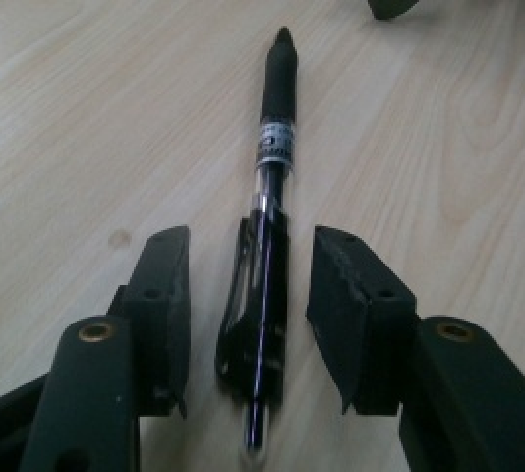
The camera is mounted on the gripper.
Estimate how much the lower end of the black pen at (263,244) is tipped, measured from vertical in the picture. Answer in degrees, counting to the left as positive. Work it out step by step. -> Ends: lower (239,461); upper (286,28)
Result: 6
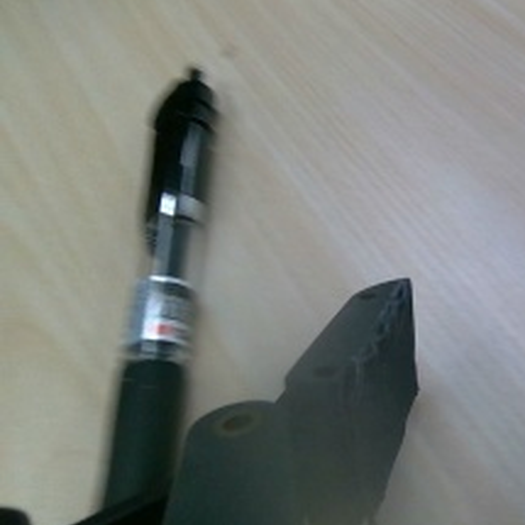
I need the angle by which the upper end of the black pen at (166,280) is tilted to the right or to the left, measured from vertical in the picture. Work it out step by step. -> Ends: upper (191,68); lower (140,500)
Result: 7° to the right
